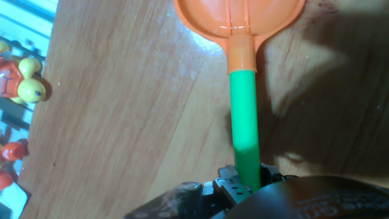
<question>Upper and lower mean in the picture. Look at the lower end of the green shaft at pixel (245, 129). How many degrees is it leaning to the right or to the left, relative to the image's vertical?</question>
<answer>4° right.</answer>
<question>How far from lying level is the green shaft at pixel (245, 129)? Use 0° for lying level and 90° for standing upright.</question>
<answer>22°.</answer>
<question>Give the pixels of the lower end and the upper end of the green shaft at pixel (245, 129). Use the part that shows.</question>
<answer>(249, 190) and (241, 70)</answer>
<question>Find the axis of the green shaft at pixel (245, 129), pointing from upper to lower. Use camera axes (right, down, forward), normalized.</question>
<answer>[0.04, 0.99, -0.14]</answer>
